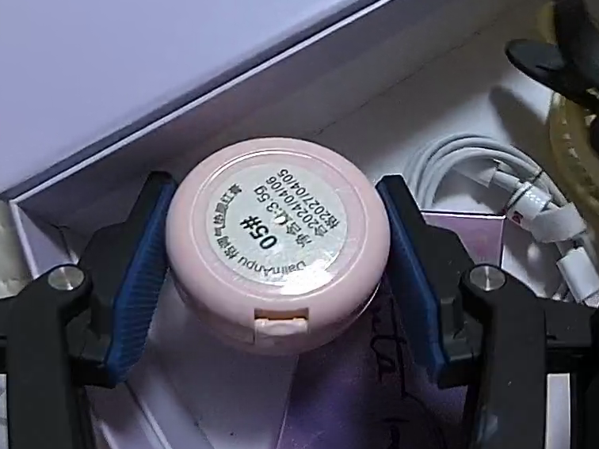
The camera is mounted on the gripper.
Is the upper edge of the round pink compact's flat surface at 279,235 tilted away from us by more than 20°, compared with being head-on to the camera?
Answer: yes
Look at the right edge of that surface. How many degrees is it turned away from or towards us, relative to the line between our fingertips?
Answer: 1° away from us
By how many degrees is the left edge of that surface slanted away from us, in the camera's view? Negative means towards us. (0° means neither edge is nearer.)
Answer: -3
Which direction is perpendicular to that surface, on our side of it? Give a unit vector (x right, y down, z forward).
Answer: [0.07, -0.49, -0.87]
